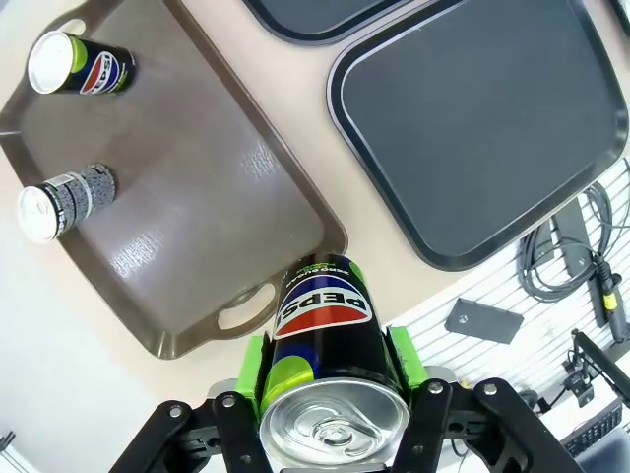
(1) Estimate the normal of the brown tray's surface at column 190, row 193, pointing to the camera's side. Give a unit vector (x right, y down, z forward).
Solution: [0.00, 0.33, -0.94]
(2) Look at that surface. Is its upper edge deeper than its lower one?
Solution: no
